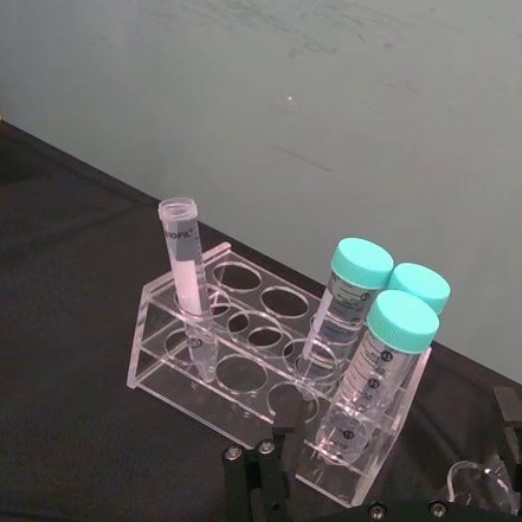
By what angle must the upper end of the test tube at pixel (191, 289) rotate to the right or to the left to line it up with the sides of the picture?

turn it 10° right

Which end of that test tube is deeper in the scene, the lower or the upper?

lower

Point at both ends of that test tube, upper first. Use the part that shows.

(175, 198) and (208, 381)

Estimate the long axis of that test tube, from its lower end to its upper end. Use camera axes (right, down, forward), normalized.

[-0.08, -0.87, -0.49]

